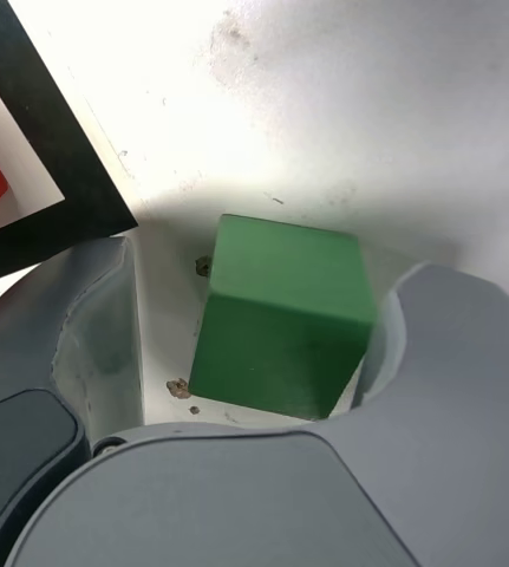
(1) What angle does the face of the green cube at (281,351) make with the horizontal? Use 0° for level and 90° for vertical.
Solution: 3 deg
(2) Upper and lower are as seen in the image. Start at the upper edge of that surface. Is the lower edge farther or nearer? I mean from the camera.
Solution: farther
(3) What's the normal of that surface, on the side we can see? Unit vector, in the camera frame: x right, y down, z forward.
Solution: [-0.04, 0.57, -0.82]
